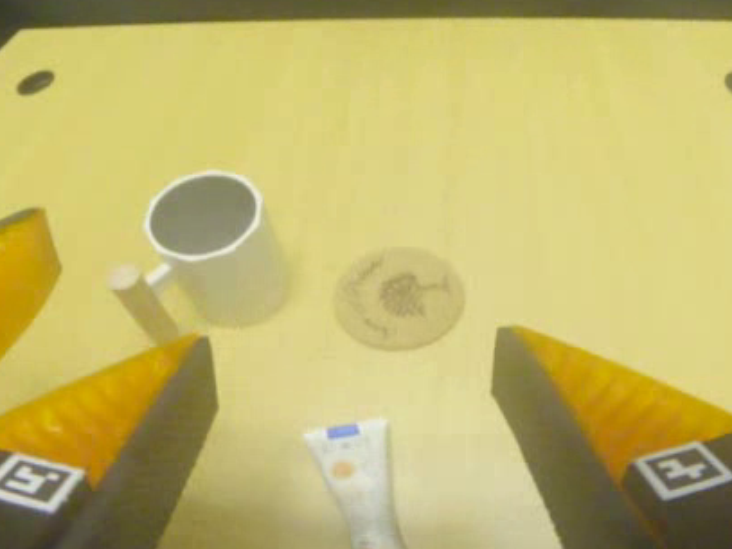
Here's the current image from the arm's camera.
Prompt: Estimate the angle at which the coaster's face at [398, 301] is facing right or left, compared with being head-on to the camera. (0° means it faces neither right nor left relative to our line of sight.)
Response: 3° left.

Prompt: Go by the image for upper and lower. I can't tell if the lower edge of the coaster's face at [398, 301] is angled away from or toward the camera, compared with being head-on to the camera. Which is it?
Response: Toward the camera.

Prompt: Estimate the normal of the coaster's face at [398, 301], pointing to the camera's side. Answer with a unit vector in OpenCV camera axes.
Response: [-0.09, -0.50, -0.86]

